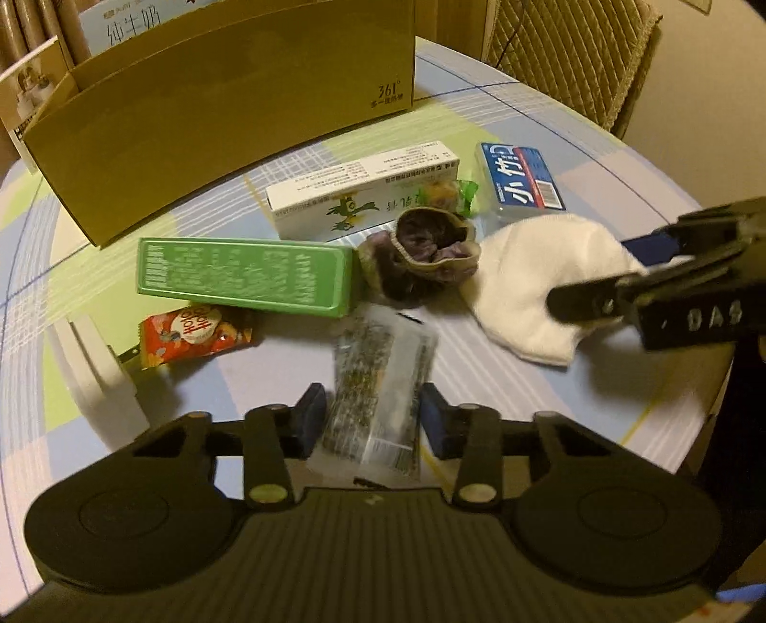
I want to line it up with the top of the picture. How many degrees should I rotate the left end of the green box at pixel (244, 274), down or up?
Turn it 6 degrees down

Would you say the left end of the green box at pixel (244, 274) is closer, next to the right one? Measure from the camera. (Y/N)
N

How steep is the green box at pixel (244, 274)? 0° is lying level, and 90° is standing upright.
1 degree

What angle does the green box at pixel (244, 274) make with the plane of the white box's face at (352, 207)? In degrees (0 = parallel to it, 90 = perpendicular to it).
31 degrees

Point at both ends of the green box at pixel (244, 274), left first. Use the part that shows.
(136, 264) and (353, 285)

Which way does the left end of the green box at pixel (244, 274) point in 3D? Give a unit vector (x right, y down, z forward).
(-0.99, -0.12, 0.10)

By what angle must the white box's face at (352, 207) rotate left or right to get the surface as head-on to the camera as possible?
Turn it 23 degrees left

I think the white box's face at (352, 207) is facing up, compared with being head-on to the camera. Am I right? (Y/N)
N

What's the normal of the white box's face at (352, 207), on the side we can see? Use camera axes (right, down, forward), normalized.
(0.39, 0.73, -0.57)

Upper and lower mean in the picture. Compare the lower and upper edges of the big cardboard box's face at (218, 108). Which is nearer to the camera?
Upper

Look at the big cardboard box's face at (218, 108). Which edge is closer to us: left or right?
Left

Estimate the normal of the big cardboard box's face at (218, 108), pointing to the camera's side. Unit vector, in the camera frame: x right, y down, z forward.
(0.55, 0.73, -0.40)

